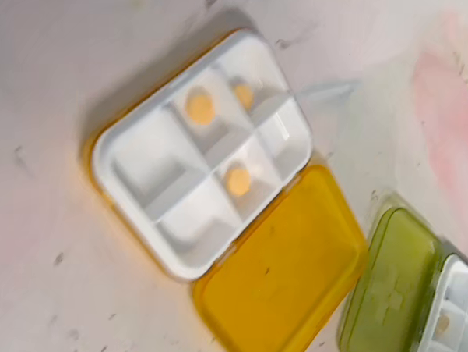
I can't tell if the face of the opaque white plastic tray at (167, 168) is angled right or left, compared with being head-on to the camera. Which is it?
Right.
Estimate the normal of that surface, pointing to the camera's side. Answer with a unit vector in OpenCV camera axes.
(0.54, 0.13, -0.83)
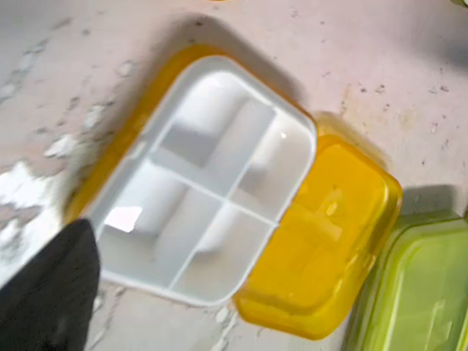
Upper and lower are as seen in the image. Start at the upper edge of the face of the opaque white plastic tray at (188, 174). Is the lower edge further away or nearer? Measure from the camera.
Further away.
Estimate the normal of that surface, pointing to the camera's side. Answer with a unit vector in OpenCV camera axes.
(0.48, 0.50, -0.72)
